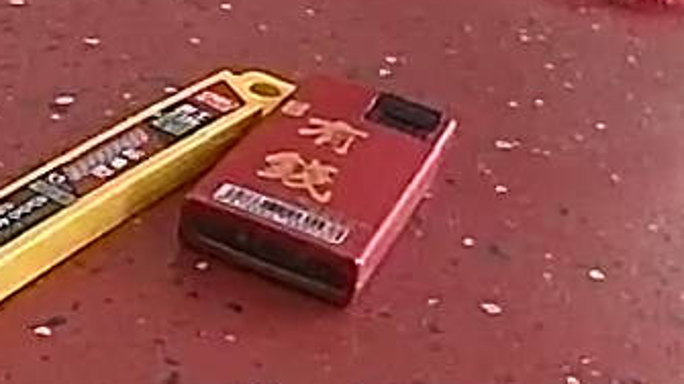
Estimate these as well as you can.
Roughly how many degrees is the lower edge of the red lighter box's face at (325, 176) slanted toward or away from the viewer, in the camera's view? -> 60° toward the viewer.
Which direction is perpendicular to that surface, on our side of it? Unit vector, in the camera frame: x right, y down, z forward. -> [0.22, -0.84, -0.50]
